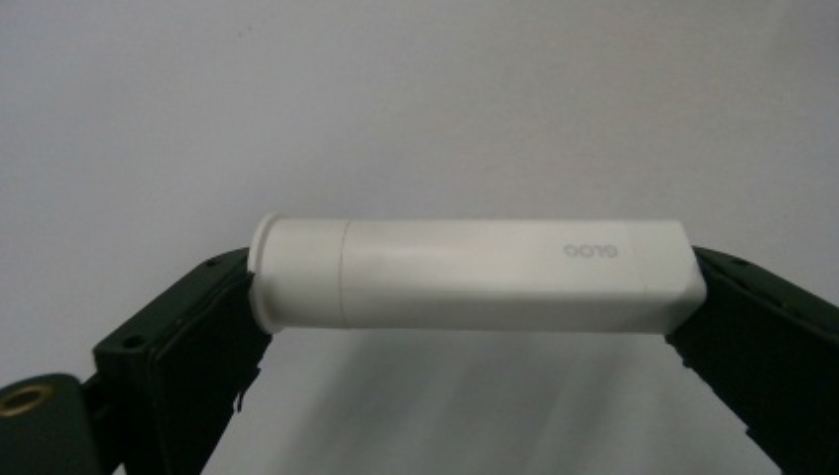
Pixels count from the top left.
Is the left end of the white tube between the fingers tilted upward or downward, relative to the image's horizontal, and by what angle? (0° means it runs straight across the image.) Up by 1°
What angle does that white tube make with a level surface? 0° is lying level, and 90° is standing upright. 3°
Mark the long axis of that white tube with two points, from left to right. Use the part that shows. <249, 275> and <703, 281>
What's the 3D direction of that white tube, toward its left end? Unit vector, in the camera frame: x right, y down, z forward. [-1.00, -0.01, 0.04]
